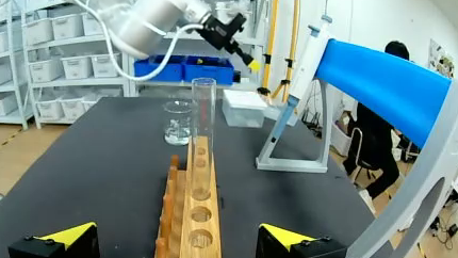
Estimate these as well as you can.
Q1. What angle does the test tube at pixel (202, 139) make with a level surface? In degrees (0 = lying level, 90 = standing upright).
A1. 86°.

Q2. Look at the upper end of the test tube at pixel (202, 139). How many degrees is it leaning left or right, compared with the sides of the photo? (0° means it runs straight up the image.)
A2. 1° right.

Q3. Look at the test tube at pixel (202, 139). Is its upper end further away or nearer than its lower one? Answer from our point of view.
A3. Nearer.

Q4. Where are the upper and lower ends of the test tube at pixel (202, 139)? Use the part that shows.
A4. (203, 78) and (200, 200)

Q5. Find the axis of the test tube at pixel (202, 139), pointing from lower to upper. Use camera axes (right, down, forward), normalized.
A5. x=0.07, y=-0.92, z=-0.39

